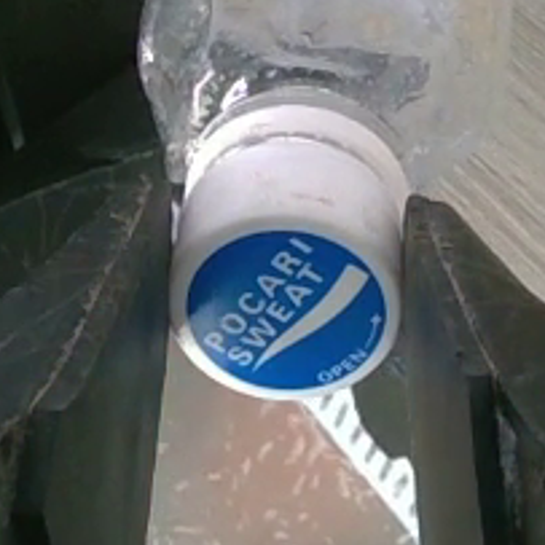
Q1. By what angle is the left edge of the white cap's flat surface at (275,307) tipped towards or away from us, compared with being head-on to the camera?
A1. 2° towards

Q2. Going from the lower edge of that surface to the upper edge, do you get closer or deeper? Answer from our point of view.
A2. closer

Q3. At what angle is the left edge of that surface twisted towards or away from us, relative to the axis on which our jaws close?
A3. 3° towards

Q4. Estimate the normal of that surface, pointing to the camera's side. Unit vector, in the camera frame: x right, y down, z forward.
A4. (0.02, 0.46, -0.89)

